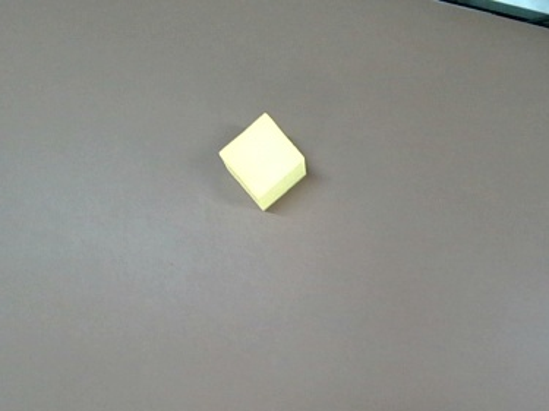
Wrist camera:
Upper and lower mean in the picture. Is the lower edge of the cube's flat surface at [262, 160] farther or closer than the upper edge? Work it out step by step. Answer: Normal (right, down, forward): x=-0.09, y=-0.22, z=-0.97
Result: closer
